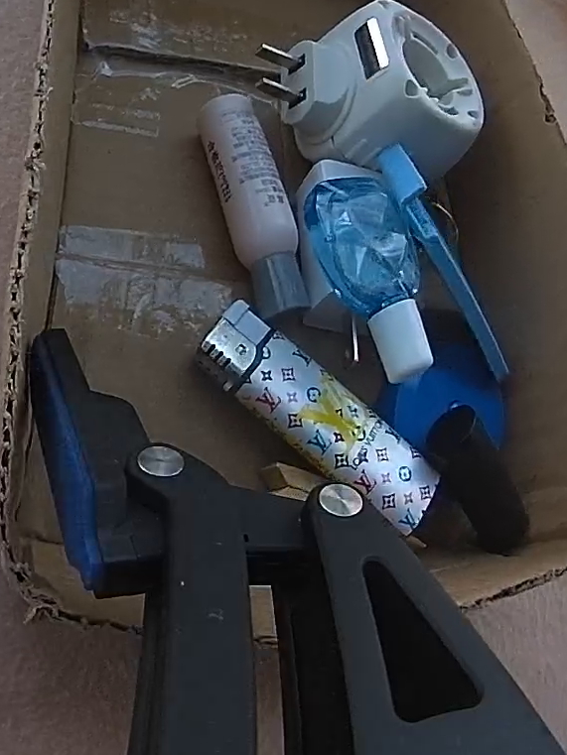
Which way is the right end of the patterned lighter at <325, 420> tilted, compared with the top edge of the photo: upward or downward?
downward
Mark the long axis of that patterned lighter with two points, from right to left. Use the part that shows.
<434, 512> and <211, 327>
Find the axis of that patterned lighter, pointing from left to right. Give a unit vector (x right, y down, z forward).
(0.79, 0.62, 0.02)
